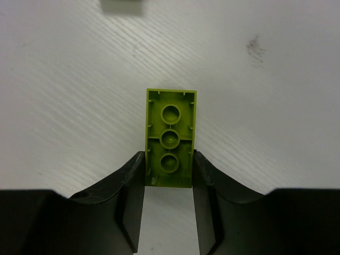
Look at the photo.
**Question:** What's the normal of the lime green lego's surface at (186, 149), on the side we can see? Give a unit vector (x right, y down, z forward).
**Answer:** [-0.01, 0.03, -1.00]

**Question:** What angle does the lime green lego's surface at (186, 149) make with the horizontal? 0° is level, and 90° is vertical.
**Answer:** 6 degrees

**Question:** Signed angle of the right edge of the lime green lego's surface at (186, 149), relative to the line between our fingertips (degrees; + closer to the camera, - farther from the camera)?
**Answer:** 0

